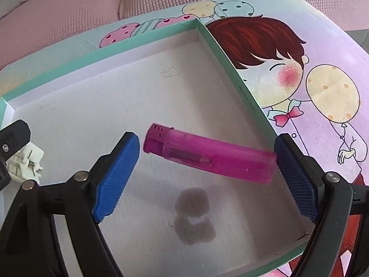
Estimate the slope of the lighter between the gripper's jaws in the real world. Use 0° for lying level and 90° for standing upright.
4°.
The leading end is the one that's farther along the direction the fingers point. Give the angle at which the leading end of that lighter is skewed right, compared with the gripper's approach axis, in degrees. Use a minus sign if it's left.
-75
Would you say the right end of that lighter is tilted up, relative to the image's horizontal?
No.
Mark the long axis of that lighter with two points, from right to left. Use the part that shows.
(275, 171) and (145, 135)
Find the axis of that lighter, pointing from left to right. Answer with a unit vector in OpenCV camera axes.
(0.93, 0.28, -0.23)
